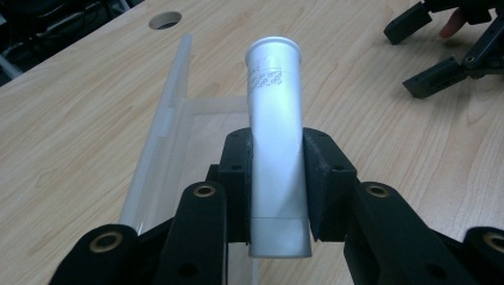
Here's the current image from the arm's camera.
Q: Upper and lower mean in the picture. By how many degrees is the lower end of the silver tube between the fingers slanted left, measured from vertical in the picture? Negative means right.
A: -3
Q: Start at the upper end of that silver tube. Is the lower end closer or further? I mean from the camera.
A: closer
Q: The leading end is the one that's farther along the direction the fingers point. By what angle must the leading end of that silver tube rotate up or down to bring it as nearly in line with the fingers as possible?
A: turn it down by 52°
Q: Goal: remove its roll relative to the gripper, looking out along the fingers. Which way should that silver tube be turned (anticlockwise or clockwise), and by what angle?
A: turn it clockwise by 1°
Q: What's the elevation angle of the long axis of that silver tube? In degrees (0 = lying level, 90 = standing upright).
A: 15°
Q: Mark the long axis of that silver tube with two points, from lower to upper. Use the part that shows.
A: (283, 257) and (270, 37)
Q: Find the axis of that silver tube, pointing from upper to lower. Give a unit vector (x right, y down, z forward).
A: [0.02, 0.94, -0.35]
